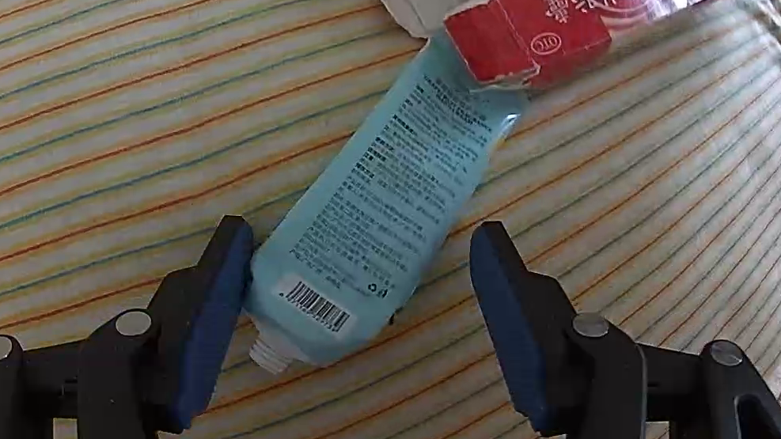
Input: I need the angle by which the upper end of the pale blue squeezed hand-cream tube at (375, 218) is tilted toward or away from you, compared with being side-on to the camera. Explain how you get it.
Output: Ends: upper (479, 61); lower (265, 369)
Axis, lower to upper (right, down, forward): (0.53, -0.80, 0.28)
Result: Away from me by 18°.
